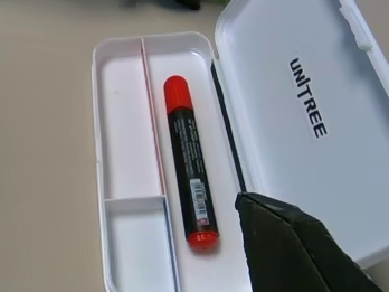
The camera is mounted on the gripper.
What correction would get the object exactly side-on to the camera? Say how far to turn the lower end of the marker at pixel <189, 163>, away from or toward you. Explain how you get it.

Ends: lower <204, 250>; upper <173, 76>
Axis, upper to lower (right, down, forward): x=0.16, y=0.83, z=-0.54
Result: turn it away from me by 32°

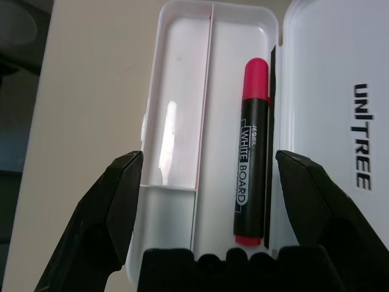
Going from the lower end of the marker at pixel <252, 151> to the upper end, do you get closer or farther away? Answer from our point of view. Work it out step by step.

Ends: upper <257, 58>; lower <247, 246>
Axis, lower to upper (right, down, forward): x=0.09, y=-0.98, z=0.18
Result: farther away

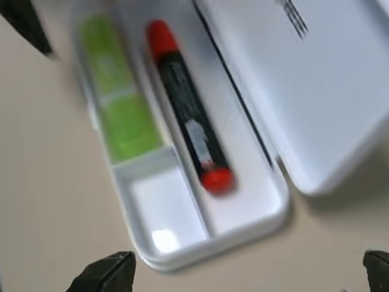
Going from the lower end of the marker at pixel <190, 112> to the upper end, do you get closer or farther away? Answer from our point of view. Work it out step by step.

Ends: upper <154, 21>; lower <222, 193>
Axis, lower to upper (right, down, forward): x=-0.31, y=-0.78, z=0.54
Result: farther away

